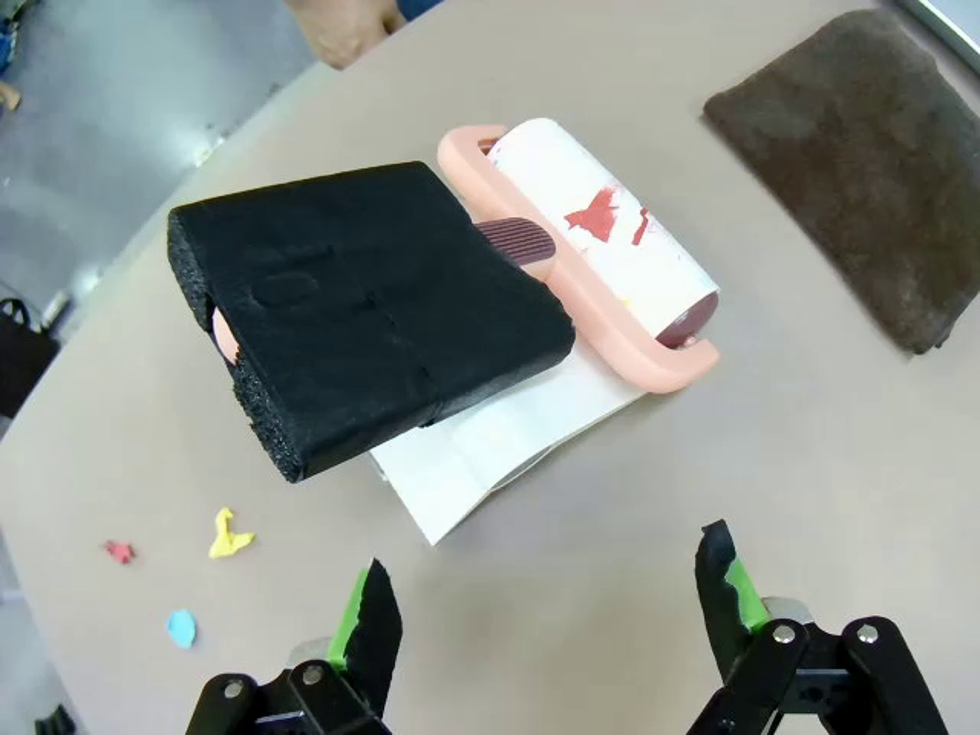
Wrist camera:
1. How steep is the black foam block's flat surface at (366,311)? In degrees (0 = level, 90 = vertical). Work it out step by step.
Normal (right, down, forward): [0.41, -0.55, -0.73]
Up: [-0.19, -0.19, -0.96]
Result: 43°
